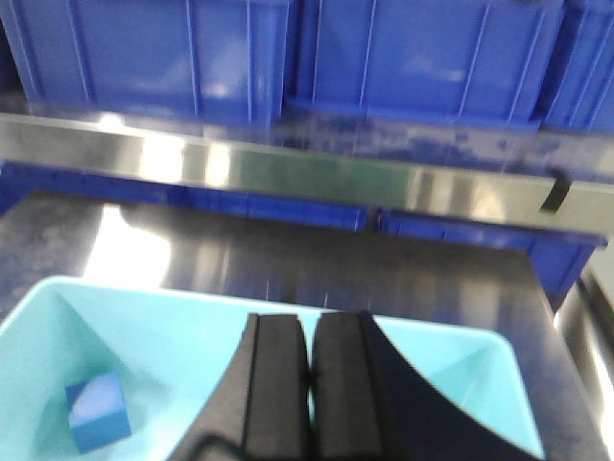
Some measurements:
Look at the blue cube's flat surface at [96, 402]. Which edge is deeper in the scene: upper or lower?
the upper edge
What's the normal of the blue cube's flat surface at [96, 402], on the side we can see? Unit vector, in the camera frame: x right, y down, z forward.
[0.06, -0.80, -0.60]
